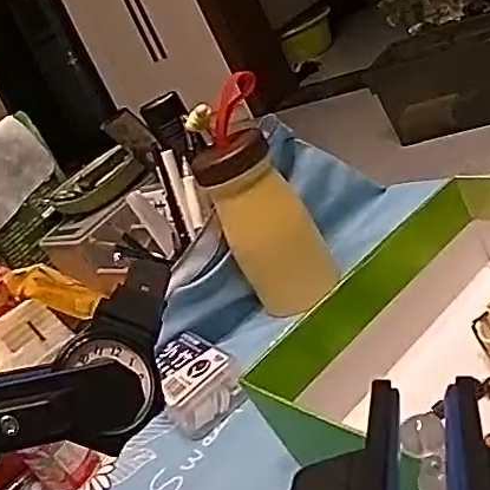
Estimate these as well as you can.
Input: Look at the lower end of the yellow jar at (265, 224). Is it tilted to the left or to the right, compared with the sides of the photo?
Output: Right
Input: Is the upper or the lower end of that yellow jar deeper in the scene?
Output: Lower
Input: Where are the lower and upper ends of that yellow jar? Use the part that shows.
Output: (307, 310) and (225, 138)
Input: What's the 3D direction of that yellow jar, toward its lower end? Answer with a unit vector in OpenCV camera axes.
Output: [0.42, 0.85, 0.31]
